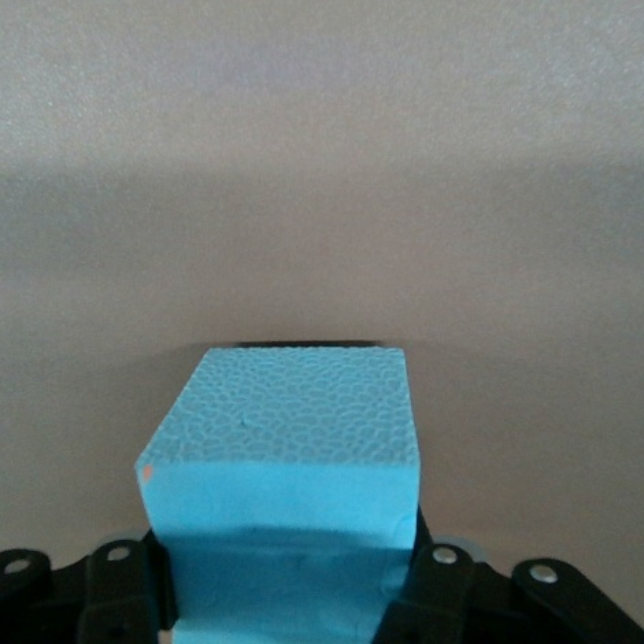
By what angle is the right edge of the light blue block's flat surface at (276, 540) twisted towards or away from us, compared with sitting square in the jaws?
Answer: Towards by 4 deg.
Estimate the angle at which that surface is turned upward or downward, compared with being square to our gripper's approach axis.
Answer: Down by 13 deg.
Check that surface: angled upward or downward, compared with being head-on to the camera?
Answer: Down.
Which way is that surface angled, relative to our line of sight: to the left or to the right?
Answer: Left.
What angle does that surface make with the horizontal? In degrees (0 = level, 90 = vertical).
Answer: 2 deg.
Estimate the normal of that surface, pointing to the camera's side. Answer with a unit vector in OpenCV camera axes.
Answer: (-0.09, 0.31, -0.95)
